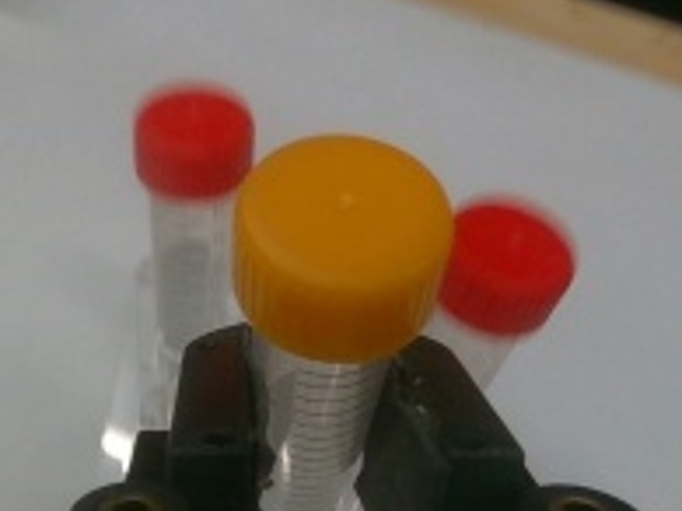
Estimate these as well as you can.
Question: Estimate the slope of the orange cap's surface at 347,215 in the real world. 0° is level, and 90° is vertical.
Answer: 8 degrees

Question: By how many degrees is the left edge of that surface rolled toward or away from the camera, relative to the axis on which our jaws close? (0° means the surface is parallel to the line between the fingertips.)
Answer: away from the camera by 3 degrees

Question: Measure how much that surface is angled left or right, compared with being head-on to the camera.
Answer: right by 6 degrees

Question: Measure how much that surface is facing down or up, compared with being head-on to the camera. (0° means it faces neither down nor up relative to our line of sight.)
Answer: up by 41 degrees

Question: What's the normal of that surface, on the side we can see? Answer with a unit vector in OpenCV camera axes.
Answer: (0.07, -0.61, -0.79)

